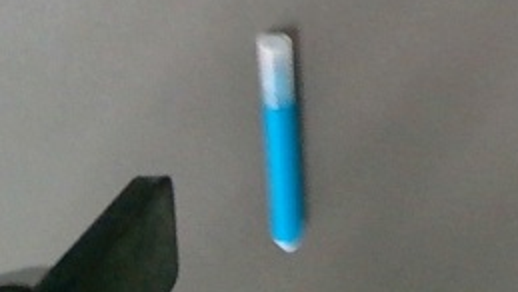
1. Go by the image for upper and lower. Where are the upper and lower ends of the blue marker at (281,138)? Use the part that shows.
(273,32) and (290,251)
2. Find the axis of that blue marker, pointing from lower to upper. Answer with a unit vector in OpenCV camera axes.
(-0.09, -0.78, -0.62)
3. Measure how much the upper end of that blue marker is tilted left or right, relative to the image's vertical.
4° left
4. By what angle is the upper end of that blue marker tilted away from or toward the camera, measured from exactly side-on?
39° toward
